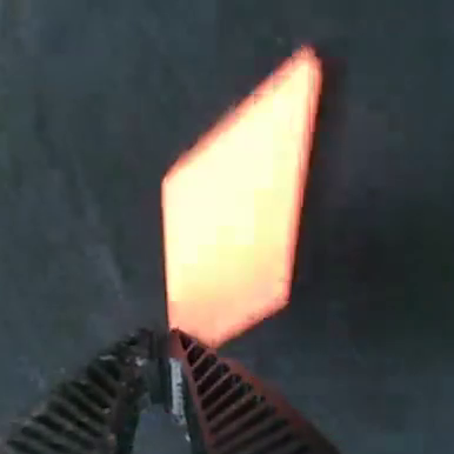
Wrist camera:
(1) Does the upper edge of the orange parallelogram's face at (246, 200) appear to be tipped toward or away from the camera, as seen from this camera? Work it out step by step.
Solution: Normal (right, down, forward): (-0.05, 0.50, -0.87)
Result: toward
